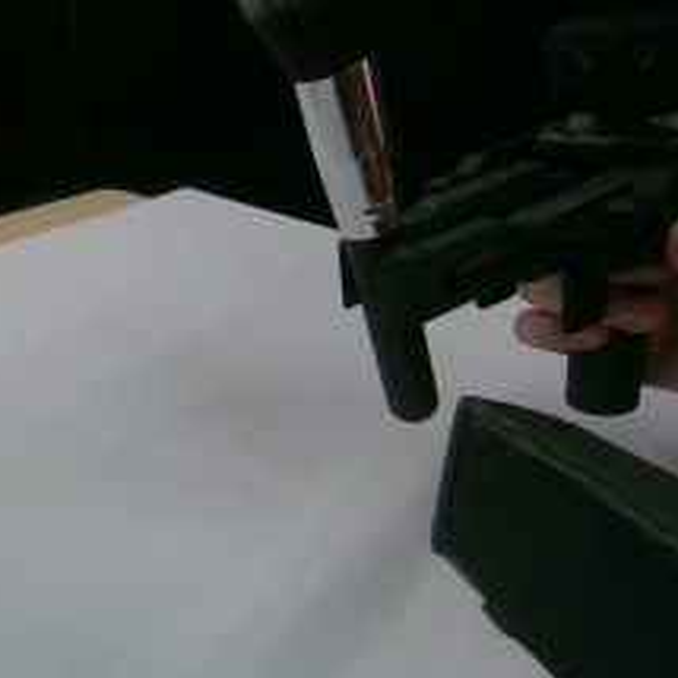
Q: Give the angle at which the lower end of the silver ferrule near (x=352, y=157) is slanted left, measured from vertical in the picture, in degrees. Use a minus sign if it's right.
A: -14
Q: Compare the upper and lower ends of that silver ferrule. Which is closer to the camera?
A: Upper
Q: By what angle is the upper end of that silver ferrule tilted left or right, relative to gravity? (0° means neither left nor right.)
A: 25° left
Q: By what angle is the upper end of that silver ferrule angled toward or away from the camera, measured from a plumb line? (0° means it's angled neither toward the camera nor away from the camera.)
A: 15° toward
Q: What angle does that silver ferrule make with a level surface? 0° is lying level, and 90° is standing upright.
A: 62°
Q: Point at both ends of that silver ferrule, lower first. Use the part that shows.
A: (x=373, y=238) and (x=331, y=73)
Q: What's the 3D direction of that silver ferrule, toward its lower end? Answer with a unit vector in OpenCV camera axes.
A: x=0.22, y=0.77, z=0.60
